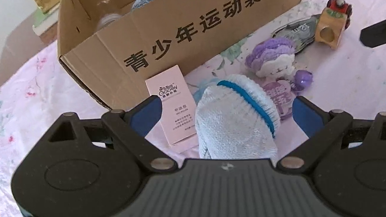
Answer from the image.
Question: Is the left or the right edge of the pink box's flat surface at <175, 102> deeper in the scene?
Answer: the left edge

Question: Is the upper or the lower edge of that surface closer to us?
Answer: the lower edge

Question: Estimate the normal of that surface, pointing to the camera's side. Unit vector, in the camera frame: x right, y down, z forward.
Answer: (-0.28, -0.41, -0.87)

